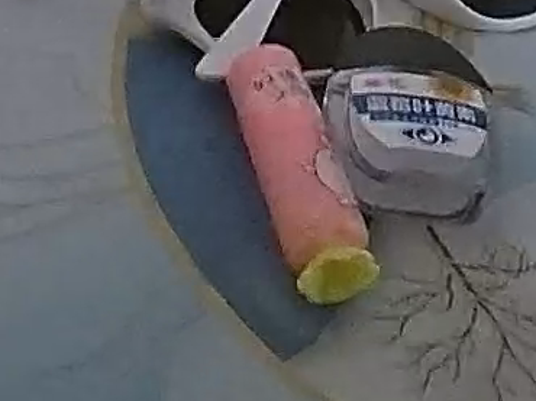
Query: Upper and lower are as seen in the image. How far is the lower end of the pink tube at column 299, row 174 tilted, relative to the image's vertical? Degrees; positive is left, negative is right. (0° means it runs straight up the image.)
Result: -19
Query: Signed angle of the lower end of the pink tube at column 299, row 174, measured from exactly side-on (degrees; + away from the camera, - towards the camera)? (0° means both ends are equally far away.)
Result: -37
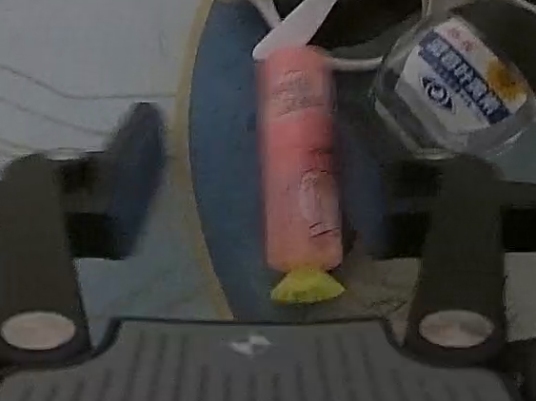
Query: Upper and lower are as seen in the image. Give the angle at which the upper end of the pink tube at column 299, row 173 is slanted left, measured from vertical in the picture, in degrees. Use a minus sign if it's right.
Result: 3
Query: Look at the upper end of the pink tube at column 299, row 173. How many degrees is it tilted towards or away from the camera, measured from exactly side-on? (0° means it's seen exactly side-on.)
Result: 22° away
